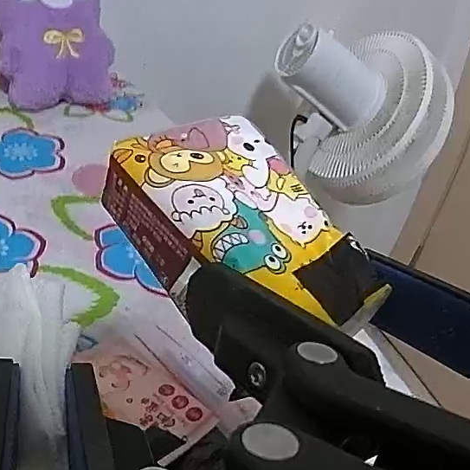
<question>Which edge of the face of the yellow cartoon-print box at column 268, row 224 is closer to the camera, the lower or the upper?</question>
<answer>lower</answer>
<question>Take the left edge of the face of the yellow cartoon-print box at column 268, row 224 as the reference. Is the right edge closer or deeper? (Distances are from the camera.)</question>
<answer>deeper</answer>
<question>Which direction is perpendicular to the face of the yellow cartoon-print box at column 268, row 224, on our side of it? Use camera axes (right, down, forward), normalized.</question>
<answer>x=0.39, y=-0.67, z=-0.63</answer>
